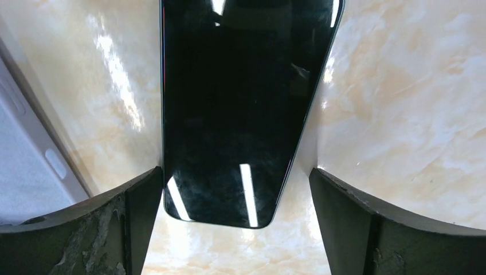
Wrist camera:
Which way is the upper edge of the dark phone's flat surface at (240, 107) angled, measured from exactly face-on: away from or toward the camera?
Toward the camera.
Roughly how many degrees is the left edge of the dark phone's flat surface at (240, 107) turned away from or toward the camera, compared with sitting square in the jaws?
1 deg away from the camera.
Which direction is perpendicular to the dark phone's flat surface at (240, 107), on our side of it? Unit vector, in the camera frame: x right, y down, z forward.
(-0.02, 0.49, -0.87)
